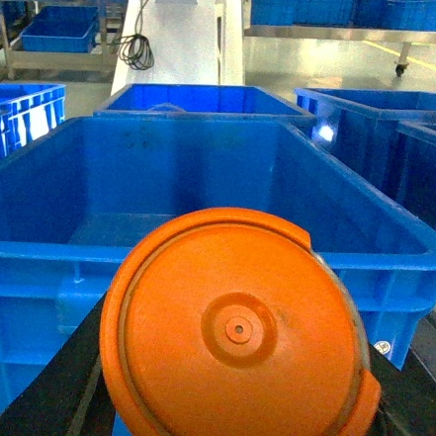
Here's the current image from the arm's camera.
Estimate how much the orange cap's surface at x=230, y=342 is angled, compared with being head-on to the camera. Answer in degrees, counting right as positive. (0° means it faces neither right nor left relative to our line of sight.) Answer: 6
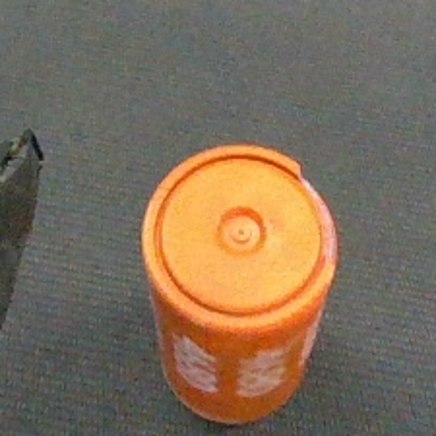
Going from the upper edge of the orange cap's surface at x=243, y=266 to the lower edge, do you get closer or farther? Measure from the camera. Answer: Closer.
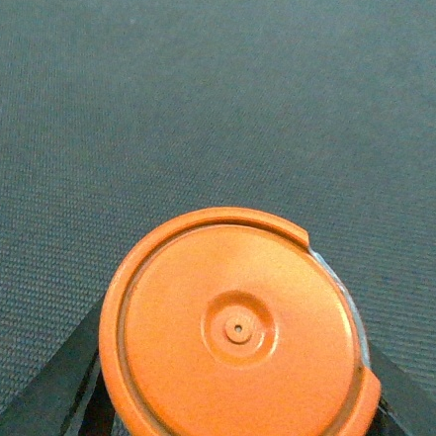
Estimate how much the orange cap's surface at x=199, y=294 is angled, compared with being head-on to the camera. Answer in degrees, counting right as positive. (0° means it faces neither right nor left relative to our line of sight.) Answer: 6
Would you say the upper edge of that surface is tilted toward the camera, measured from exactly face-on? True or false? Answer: False.
